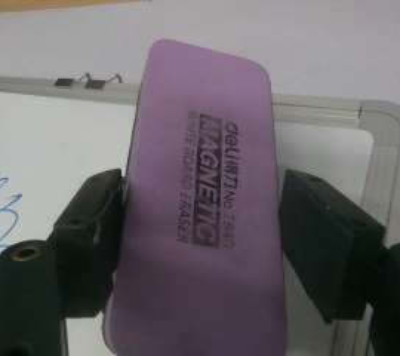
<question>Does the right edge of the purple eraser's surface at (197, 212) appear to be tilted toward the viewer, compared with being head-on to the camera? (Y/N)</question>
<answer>N</answer>
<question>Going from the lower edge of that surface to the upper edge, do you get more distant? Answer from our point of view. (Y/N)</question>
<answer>Y</answer>
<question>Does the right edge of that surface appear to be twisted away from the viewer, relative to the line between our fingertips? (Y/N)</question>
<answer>Y</answer>
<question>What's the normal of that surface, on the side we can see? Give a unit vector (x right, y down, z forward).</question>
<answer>[0.24, -0.39, -0.89]</answer>
